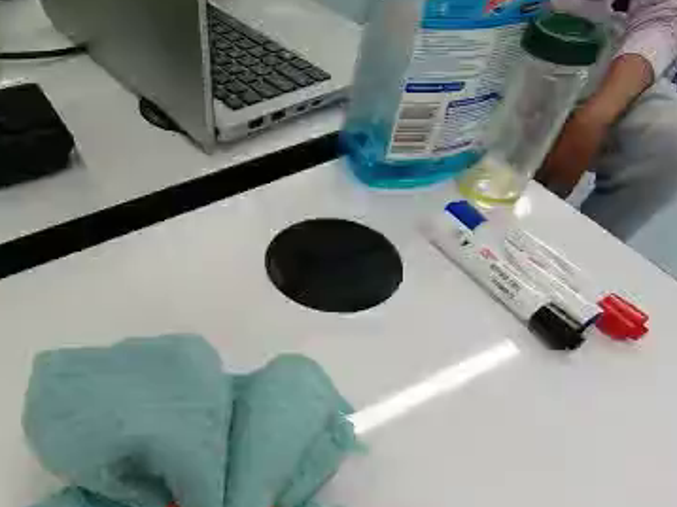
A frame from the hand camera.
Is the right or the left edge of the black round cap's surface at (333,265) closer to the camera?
The left edge
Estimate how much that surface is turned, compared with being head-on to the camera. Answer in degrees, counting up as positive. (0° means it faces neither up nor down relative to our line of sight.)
50
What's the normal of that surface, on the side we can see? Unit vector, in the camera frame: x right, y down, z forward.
[0.17, -0.77, -0.62]
